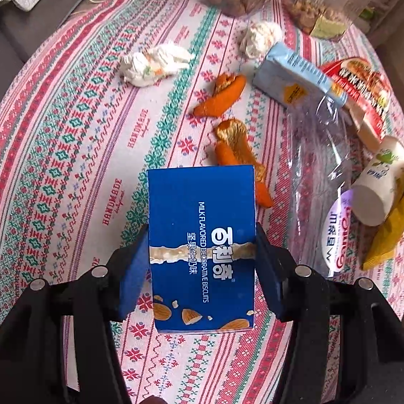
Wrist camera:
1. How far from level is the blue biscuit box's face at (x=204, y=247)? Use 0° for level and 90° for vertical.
8 deg
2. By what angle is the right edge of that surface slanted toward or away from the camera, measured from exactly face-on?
away from the camera by 1 deg
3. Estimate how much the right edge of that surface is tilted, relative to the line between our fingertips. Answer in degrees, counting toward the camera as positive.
0
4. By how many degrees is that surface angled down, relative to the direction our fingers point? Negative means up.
-26
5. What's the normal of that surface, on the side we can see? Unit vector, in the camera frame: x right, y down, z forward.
[0.01, -0.07, -1.00]
